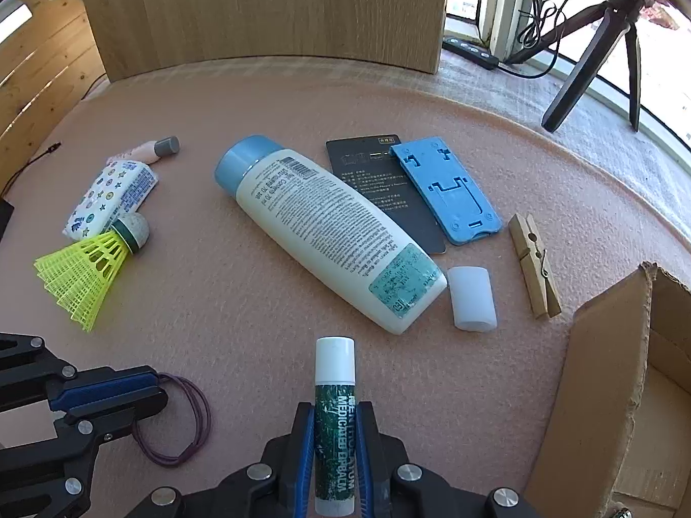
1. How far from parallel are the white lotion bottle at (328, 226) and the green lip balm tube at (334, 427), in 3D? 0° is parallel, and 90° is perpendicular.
44 degrees
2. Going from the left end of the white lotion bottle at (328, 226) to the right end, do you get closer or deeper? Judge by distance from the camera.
Closer
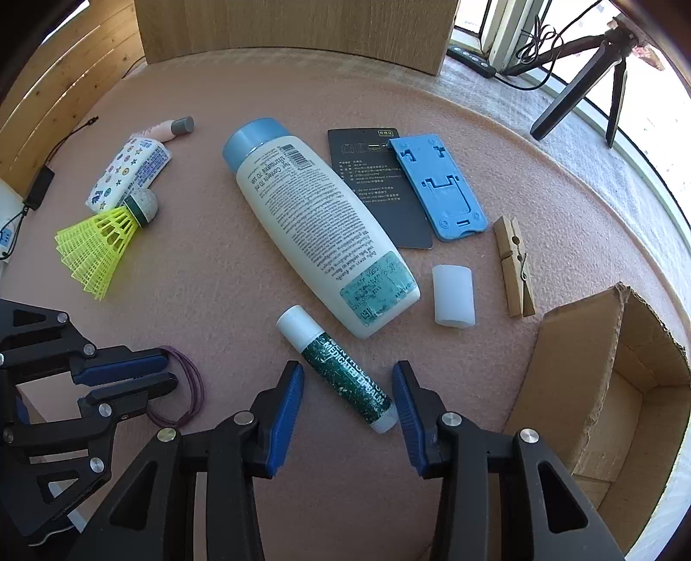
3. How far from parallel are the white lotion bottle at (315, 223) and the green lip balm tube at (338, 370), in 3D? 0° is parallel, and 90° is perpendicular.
8 degrees
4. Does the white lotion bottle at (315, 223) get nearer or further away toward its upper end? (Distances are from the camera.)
Further away
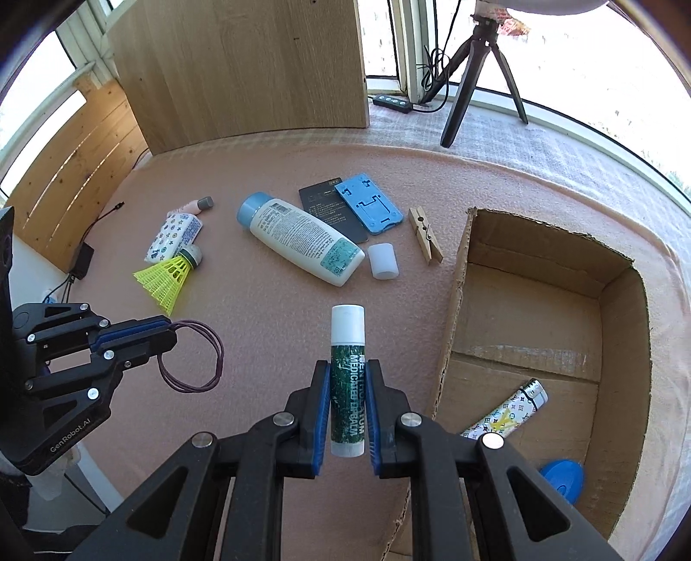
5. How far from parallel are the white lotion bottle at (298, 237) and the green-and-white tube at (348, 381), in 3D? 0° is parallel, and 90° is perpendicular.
54 degrees
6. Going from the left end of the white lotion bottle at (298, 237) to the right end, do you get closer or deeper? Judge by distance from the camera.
Closer
